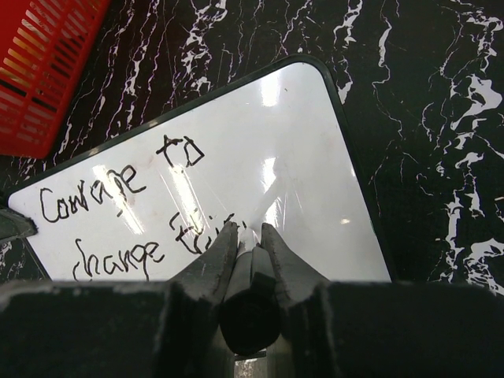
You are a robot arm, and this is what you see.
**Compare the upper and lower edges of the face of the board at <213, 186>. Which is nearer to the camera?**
the upper edge

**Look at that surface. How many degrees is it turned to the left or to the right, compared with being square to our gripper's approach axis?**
to the left by 15 degrees

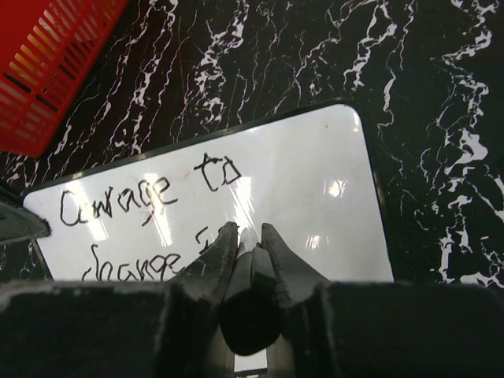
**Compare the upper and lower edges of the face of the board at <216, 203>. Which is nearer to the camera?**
the upper edge

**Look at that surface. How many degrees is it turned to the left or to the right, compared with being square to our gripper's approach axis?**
to the left by 10 degrees

